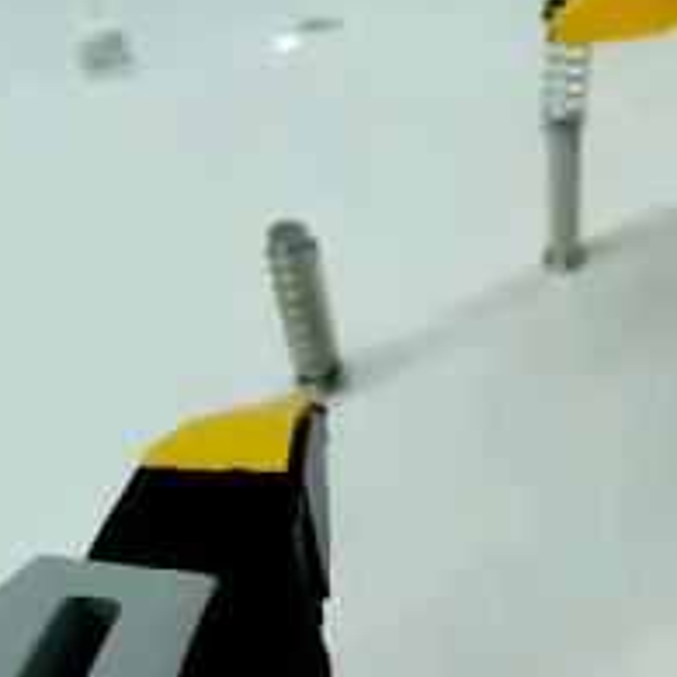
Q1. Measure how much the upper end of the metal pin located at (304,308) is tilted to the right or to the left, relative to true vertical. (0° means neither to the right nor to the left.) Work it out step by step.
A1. Ends: upper (286,222); lower (325,393)
Axis, lower to upper (right, down, forward): x=-0.15, y=-0.75, z=-0.65
Up: x=-0.15, y=-0.74, z=-0.65
Result: 0°

